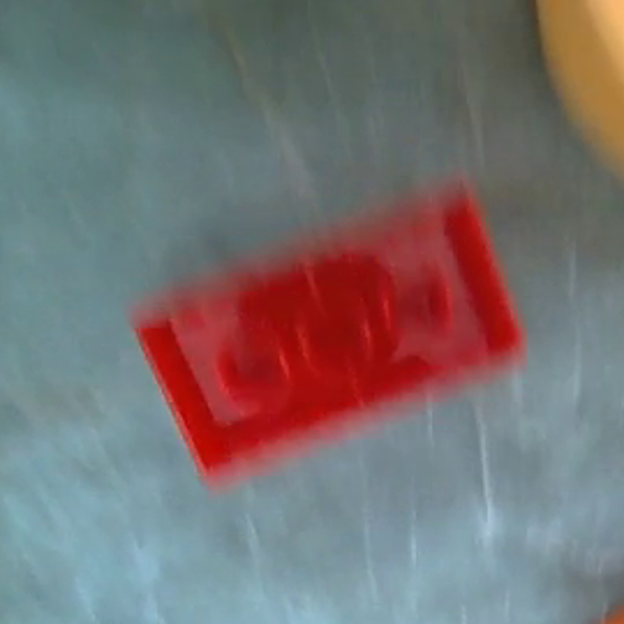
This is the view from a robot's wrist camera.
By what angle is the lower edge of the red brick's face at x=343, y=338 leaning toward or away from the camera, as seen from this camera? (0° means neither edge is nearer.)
away from the camera by 2 degrees
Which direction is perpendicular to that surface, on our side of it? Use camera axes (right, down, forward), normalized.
(-0.01, 0.02, -1.00)
